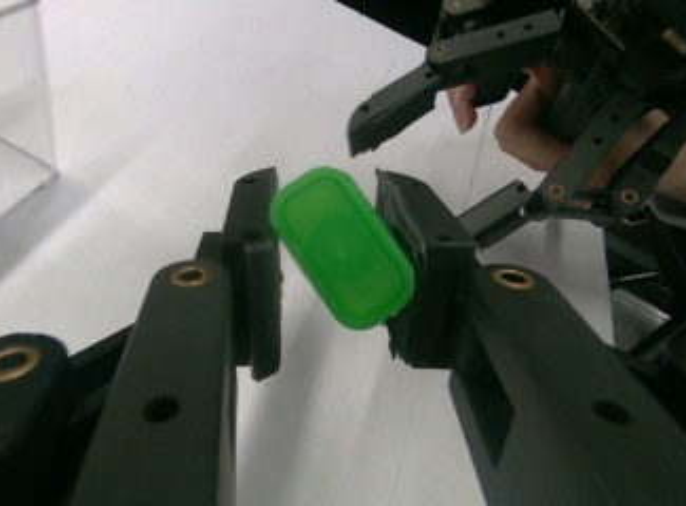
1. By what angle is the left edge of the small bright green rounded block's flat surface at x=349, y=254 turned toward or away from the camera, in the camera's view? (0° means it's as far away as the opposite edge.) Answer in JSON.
{"direction": "toward", "degrees": 3}
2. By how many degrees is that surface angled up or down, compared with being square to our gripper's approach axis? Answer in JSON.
{"direction": "up", "degrees": 12}
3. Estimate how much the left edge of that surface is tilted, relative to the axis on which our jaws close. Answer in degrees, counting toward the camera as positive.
-3
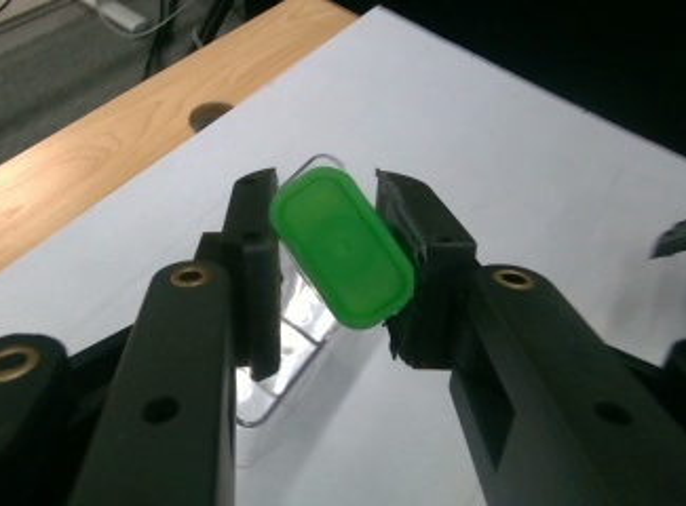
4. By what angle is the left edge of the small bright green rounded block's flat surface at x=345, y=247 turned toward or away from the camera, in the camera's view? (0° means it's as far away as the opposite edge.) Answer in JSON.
{"direction": "toward", "degrees": 4}
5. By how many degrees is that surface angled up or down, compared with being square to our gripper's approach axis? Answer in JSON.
{"direction": "up", "degrees": 18}
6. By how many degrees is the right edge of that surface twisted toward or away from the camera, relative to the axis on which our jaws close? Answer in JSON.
{"direction": "toward", "degrees": 2}
